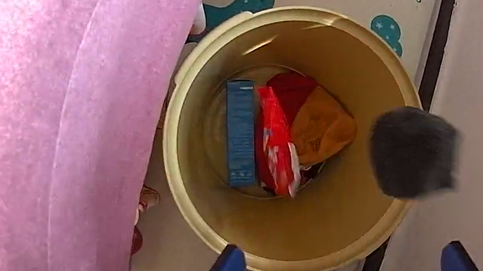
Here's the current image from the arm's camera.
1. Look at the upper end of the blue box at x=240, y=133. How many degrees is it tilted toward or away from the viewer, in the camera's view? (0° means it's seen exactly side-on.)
toward by 4 degrees
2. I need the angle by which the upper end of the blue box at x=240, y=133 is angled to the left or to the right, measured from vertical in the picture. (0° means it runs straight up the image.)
left by 2 degrees
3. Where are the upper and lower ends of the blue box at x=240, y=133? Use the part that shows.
x=239, y=79 and x=243, y=186
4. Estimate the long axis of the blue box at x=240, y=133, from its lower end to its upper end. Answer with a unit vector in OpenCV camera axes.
x=-0.05, y=-1.00, z=-0.08
